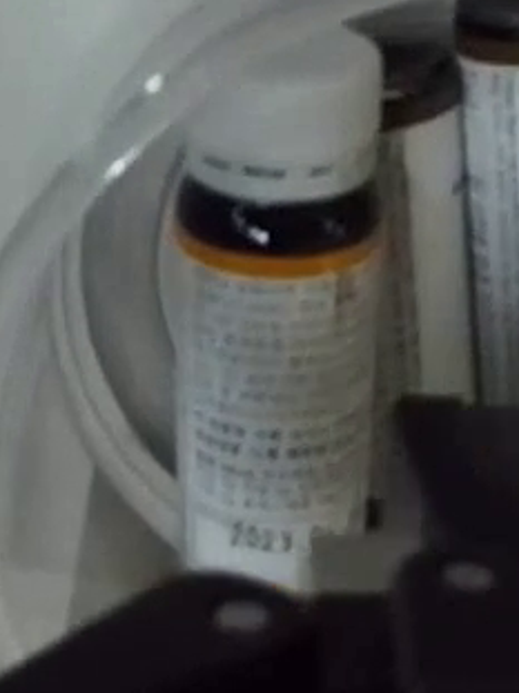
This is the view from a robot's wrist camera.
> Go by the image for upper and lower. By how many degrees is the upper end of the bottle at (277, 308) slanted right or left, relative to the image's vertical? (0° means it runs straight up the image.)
1 degree right
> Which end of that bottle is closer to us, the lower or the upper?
upper
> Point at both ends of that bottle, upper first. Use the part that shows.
(284, 26) and (270, 589)
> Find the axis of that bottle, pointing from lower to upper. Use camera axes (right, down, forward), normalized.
[0.02, -0.89, -0.45]
